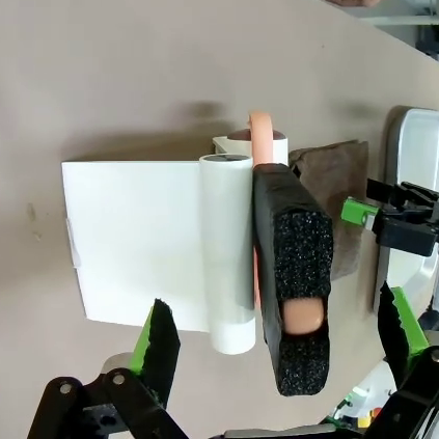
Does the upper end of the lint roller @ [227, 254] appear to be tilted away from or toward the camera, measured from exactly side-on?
toward
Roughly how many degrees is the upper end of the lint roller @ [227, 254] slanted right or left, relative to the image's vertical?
2 degrees left
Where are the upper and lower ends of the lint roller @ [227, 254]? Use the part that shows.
[224, 154] and [232, 354]
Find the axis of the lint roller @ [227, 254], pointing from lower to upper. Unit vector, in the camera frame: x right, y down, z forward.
[-0.04, -0.95, -0.30]
